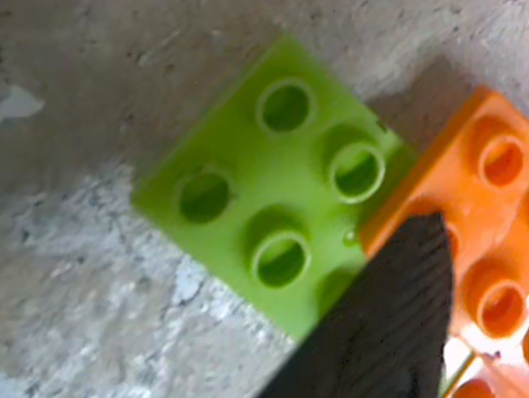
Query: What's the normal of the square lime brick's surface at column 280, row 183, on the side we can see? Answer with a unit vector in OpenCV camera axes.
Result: x=0.12, y=0.25, z=-0.96
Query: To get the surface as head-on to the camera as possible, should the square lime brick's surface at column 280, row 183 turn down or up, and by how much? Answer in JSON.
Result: {"turn": "up", "degrees": 14}
